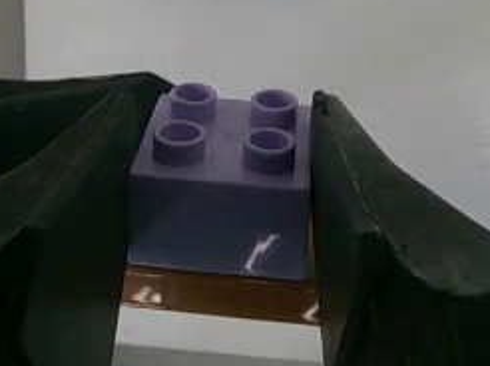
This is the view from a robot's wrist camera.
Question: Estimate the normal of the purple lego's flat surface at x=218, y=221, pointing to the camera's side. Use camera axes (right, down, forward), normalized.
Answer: x=-0.11, y=0.54, z=-0.84

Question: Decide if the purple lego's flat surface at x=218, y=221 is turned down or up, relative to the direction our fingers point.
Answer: up

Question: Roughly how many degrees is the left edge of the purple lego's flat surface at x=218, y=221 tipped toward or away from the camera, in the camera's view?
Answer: away by 10°

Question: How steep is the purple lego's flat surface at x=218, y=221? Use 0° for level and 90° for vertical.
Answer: 50°

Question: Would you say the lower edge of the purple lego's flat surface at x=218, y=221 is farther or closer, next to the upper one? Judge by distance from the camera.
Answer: farther

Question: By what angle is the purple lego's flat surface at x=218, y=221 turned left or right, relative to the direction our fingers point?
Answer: left by 6°

